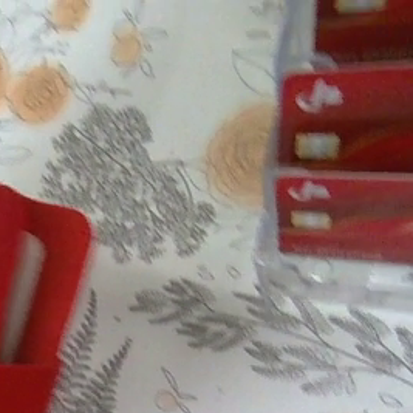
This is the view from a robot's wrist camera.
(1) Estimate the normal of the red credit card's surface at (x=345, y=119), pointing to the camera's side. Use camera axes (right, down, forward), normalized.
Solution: [-0.23, 0.71, -0.67]
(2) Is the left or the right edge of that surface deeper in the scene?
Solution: The left edge
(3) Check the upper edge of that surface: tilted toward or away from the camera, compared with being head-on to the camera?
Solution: Toward the camera
